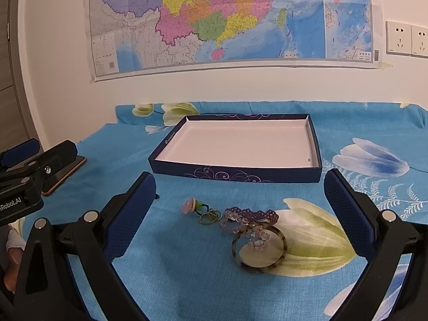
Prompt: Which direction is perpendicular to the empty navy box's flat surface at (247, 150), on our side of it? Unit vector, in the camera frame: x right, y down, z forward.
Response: [-0.14, -0.80, -0.58]

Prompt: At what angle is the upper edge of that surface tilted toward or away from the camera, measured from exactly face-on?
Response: Away by 56°

